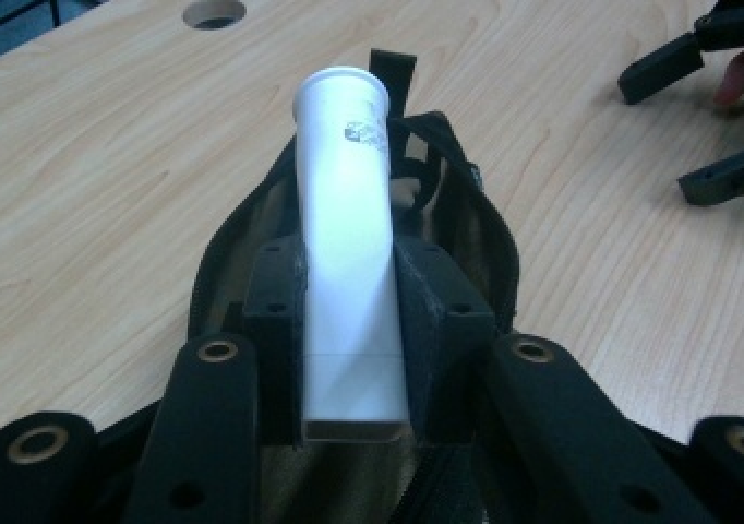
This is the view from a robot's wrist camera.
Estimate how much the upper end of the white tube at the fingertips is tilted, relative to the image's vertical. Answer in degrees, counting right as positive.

-3

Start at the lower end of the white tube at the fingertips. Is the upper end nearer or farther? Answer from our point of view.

Farther.

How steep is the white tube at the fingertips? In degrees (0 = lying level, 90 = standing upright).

7 degrees.

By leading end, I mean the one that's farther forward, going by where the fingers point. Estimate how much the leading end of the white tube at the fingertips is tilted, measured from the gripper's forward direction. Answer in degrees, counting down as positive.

-44

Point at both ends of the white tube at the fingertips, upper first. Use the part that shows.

(340, 66) and (357, 442)

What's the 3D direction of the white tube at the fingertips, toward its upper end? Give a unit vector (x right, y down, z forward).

[-0.06, -0.88, 0.47]

